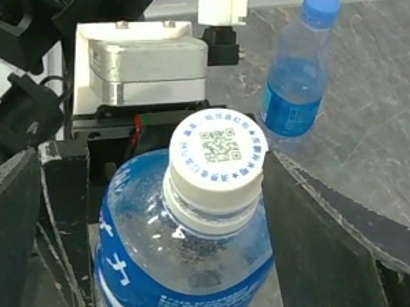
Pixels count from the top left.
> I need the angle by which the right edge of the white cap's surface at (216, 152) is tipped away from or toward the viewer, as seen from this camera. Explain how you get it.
Normal (right, down, forward): x=0.05, y=-0.51, z=-0.86
Result: 4 degrees away from the viewer
